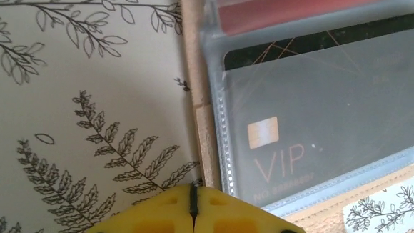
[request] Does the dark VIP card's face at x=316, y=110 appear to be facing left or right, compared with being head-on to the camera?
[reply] right
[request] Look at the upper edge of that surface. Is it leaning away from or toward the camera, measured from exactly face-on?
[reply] toward
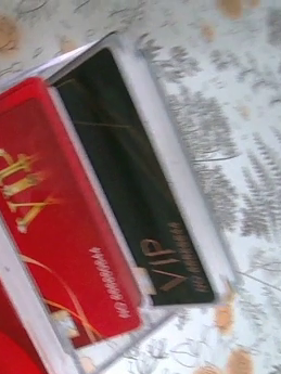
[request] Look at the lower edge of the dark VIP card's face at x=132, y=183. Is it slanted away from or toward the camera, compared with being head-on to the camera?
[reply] away
